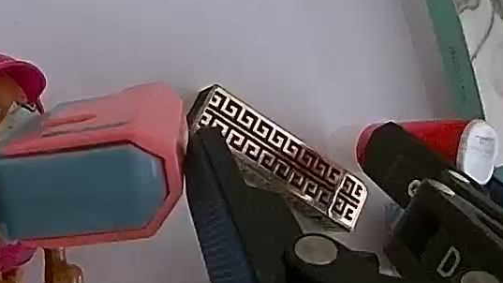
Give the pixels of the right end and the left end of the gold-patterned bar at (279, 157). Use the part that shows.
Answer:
(360, 219) and (198, 93)
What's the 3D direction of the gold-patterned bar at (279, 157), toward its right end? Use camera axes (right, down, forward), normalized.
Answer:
[0.75, 0.58, 0.33]
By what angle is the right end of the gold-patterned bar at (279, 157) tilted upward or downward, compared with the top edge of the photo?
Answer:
38° down
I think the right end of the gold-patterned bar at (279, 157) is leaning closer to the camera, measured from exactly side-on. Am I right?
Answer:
no
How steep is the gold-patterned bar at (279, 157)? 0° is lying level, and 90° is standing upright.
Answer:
0°
